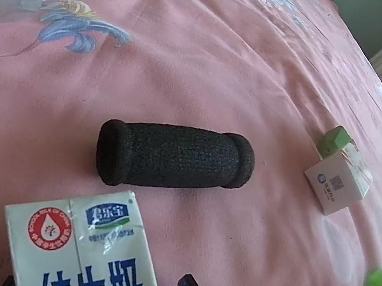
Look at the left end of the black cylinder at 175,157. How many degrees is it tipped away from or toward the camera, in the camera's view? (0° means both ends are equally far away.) toward by 33 degrees
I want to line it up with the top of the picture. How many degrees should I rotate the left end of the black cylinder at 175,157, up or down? turn it down by 5 degrees
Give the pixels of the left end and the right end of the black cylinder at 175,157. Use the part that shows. 96,152 and 253,167
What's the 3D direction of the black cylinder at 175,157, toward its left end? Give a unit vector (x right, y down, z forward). x=-0.84, y=-0.10, z=-0.54
